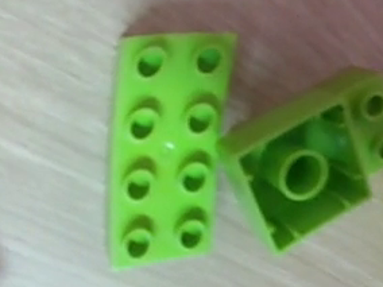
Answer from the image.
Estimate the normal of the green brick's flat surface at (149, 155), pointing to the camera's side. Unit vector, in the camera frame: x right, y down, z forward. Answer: x=0.20, y=0.17, z=-0.96
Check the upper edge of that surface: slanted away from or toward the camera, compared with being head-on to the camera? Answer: toward the camera
